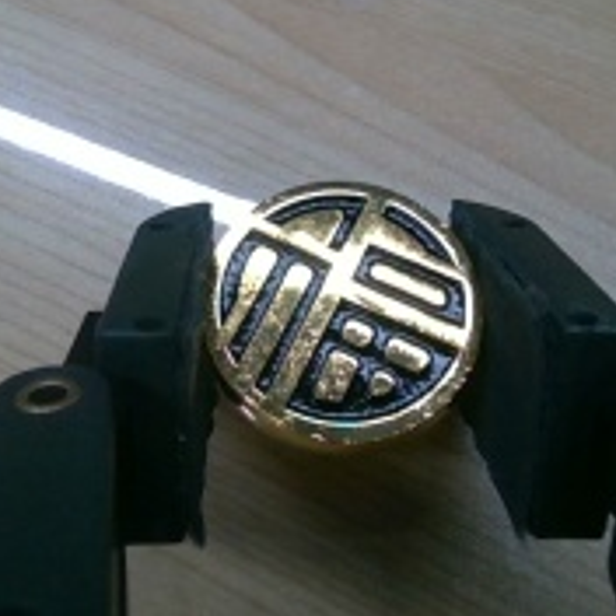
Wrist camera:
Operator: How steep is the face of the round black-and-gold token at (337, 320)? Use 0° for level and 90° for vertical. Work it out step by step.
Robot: Normal (right, down, forward): [-0.04, -0.37, -0.93]
Up: [0.05, -0.35, -0.94]
Result: 6°
